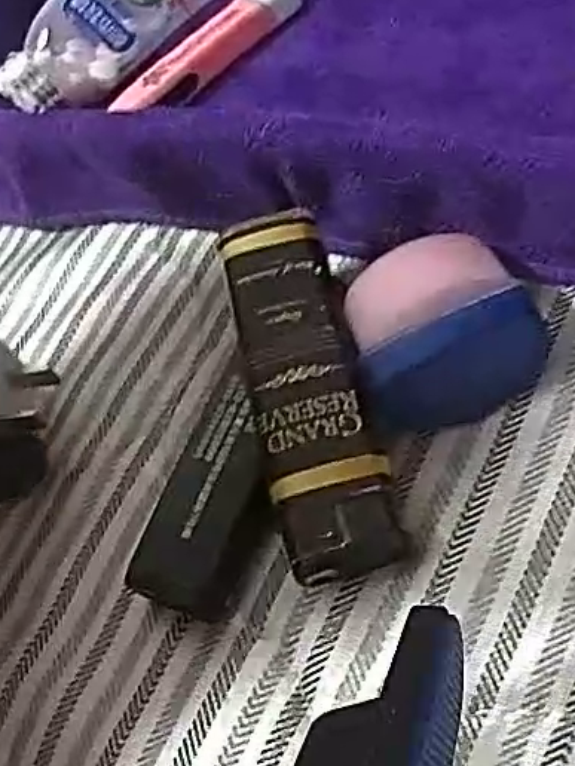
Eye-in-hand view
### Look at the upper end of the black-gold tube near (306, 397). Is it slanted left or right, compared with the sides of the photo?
Left

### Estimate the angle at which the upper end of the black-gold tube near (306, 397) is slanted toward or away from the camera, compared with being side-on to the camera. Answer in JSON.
{"direction": "away", "degrees": 28}

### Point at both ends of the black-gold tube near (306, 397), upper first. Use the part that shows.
(264, 216) and (356, 577)

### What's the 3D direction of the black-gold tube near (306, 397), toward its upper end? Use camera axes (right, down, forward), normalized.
(-0.21, -0.86, 0.47)

